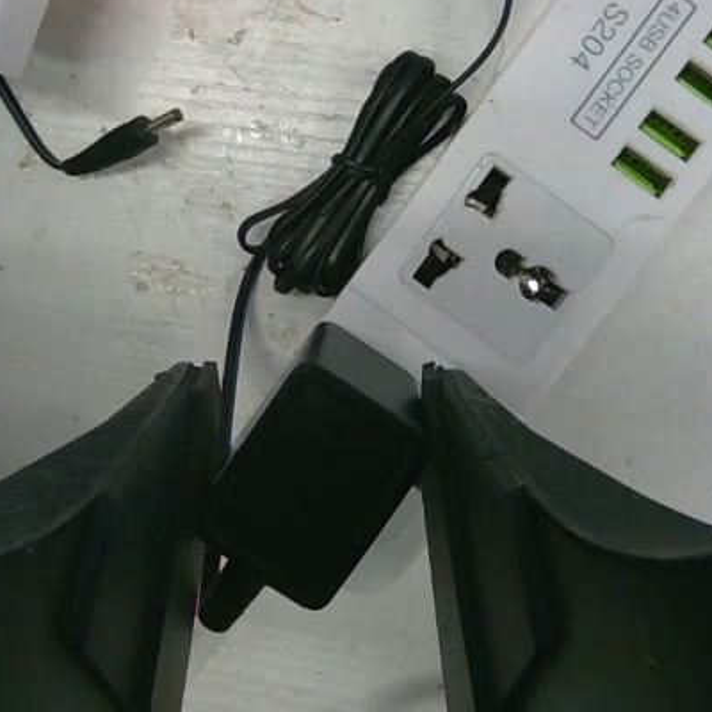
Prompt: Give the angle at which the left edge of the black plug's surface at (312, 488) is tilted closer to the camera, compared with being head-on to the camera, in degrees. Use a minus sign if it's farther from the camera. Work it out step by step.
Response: Normal (right, down, forward): [0.00, 0.10, -0.99]
Result: -3

